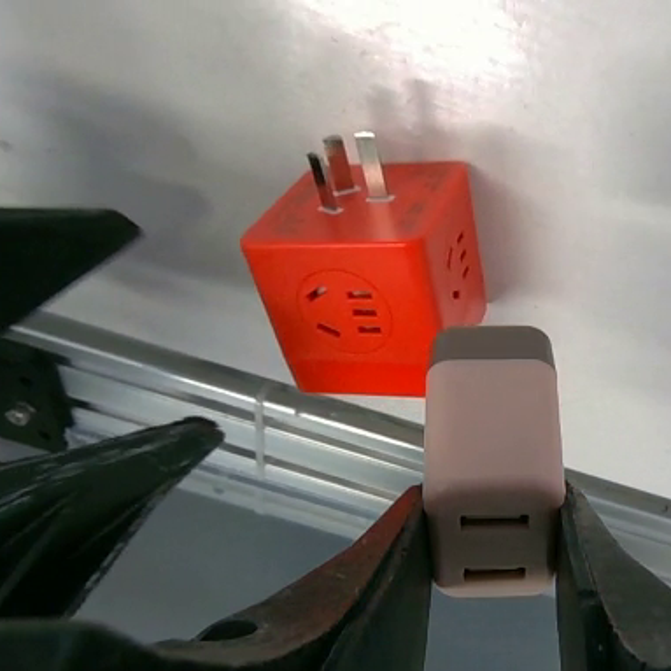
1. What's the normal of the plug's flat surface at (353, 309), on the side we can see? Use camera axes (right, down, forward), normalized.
x=-0.36, y=0.57, z=-0.74
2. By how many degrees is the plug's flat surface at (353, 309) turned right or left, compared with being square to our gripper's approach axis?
left by 9 deg
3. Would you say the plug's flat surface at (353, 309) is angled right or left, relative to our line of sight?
left
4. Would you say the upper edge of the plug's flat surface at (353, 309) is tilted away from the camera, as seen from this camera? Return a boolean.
false
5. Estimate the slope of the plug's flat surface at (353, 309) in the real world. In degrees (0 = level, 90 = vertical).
1 deg
